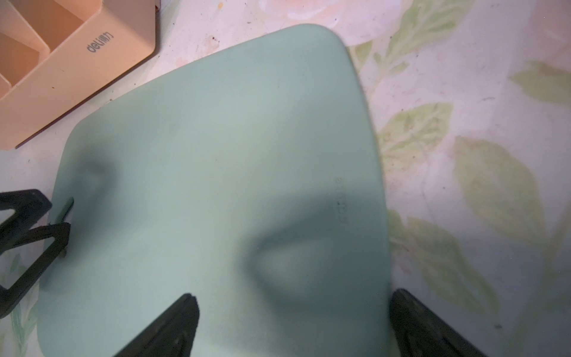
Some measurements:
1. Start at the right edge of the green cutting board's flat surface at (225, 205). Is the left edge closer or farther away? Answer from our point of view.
farther away
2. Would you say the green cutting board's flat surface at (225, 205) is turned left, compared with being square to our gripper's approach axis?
yes
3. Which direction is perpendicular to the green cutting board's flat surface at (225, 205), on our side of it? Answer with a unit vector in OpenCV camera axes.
x=-0.35, y=-0.19, z=-0.92
